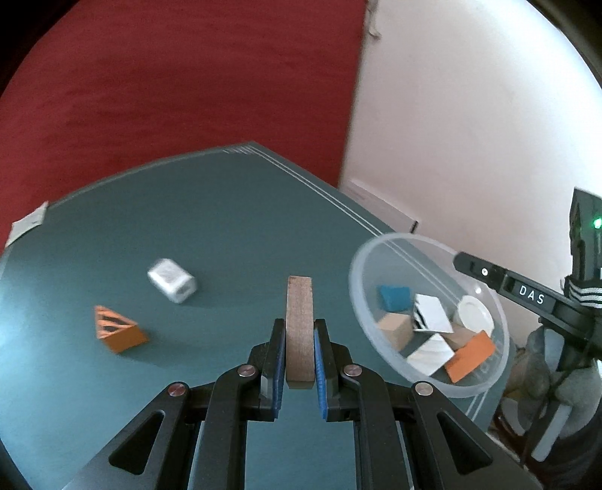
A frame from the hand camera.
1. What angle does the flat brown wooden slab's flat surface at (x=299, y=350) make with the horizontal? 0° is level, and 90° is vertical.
14 deg
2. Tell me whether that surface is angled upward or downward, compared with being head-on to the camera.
up
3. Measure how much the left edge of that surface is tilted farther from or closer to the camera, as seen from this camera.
1 deg farther
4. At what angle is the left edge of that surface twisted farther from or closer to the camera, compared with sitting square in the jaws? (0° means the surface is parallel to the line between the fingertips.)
2 deg farther
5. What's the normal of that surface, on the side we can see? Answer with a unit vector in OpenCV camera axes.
x=-0.01, y=-0.63, z=-0.78
